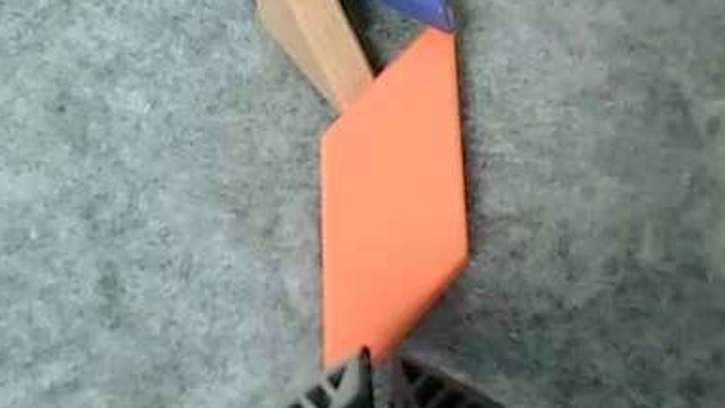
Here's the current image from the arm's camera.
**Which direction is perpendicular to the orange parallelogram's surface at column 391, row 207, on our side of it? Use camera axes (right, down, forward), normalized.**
[-0.22, -0.29, -0.93]

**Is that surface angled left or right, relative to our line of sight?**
Left.

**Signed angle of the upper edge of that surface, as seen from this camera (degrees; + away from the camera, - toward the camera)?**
17

